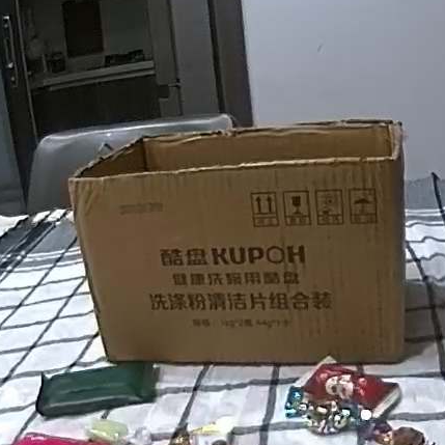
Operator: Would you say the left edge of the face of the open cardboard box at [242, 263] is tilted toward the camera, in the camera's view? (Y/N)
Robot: N
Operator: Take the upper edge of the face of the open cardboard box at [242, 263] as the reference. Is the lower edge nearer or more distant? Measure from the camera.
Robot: More distant.
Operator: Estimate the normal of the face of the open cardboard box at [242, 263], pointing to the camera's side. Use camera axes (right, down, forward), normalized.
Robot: (-0.27, 0.35, -0.90)
